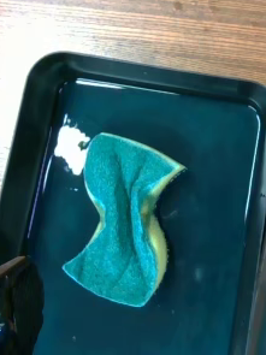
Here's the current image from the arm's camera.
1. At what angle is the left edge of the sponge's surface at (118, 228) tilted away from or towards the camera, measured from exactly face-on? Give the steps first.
Normal (right, down, forward): x=-0.23, y=-0.04, z=-0.97
Result: away by 15 deg
